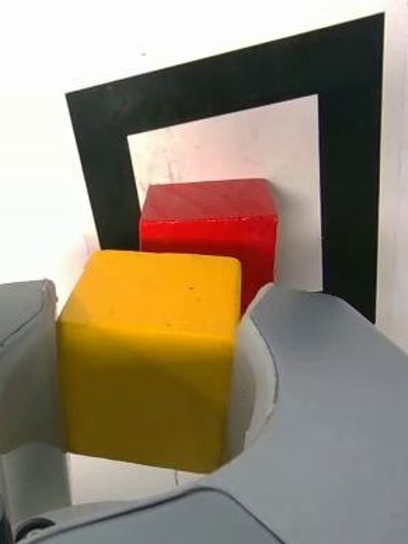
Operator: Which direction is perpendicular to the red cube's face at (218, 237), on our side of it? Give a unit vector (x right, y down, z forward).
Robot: x=0.02, y=0.36, z=-0.93
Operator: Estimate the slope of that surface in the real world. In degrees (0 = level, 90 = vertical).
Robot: 4 degrees.
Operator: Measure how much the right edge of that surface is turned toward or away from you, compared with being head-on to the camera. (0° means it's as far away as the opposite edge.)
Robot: 3 degrees away.
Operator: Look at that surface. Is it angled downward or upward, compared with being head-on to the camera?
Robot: Down.
